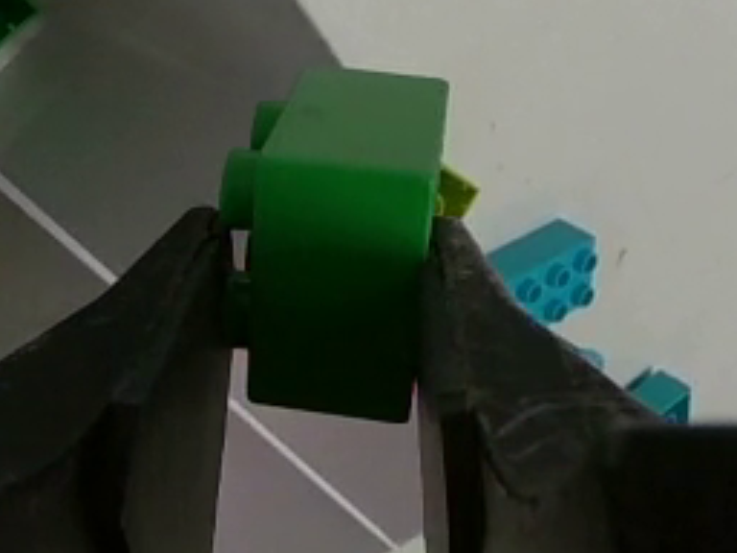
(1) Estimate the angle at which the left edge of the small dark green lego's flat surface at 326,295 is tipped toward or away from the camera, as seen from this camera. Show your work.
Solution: Normal (right, down, forward): x=-0.04, y=0.50, z=-0.86
Result: Away from the camera by 5°.
